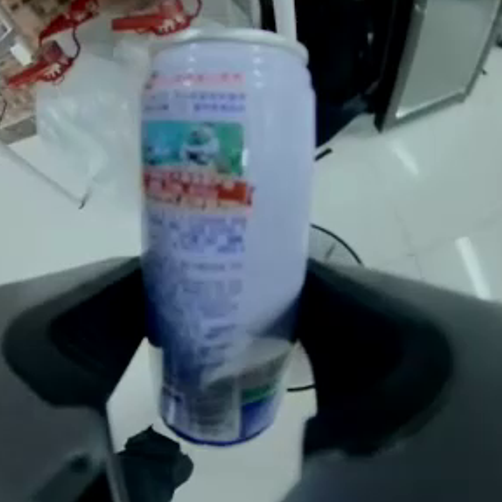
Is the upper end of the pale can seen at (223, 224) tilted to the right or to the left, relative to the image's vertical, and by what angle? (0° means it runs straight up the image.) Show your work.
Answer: Ends: upper (217, 29); lower (231, 443)
Result: 2 degrees to the left.
